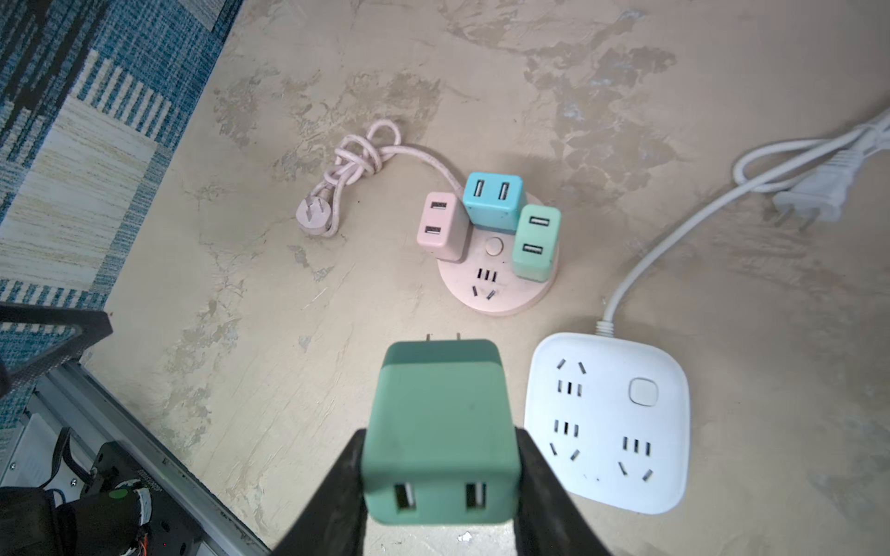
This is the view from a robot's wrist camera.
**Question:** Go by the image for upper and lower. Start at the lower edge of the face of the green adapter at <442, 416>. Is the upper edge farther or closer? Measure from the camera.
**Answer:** Farther

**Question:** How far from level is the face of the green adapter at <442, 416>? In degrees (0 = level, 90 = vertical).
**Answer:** 46 deg

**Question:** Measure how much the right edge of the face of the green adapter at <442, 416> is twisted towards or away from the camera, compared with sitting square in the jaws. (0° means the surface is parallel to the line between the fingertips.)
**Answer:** Towards the camera by 2 deg

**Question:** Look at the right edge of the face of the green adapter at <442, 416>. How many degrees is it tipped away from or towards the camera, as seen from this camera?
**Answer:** Towards the camera by 2 deg

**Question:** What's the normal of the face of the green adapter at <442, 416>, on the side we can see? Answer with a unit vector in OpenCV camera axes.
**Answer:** (-0.03, -0.83, -0.55)

